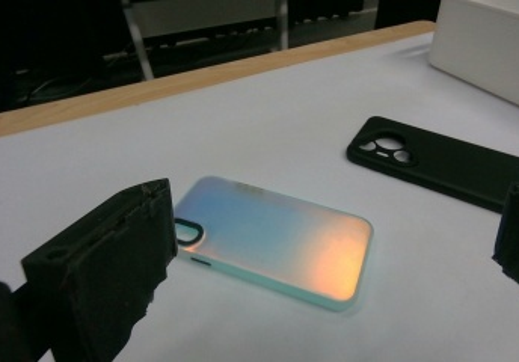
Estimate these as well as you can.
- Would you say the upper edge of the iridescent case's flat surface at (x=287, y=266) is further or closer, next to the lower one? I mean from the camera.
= further
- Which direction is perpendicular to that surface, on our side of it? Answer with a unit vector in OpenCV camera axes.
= (-0.07, -0.70, -0.71)
